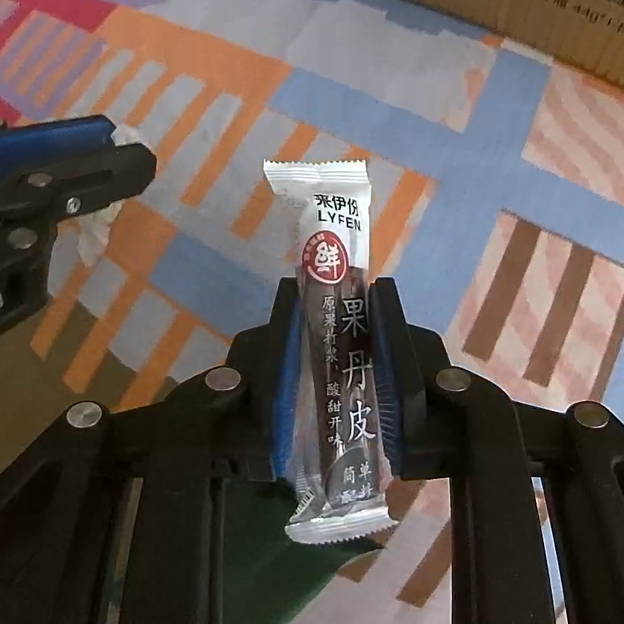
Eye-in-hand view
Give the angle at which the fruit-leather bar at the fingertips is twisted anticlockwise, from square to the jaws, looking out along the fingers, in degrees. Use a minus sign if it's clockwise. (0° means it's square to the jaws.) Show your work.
Ends: upper (334,159); lower (337,543)
Axis, lower to upper (right, down, forward): [0.01, -0.99, 0.11]
Fingers: [0.04, -0.54, 0.84]
Result: 1
